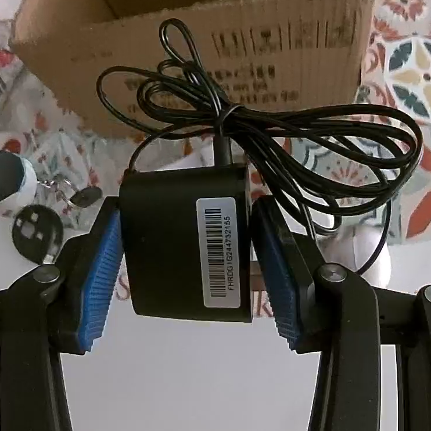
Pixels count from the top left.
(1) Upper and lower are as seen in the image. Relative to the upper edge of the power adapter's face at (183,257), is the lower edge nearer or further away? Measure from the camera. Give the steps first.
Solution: Normal (right, down, forward): [-0.13, 0.31, -0.94]
Result: Further away
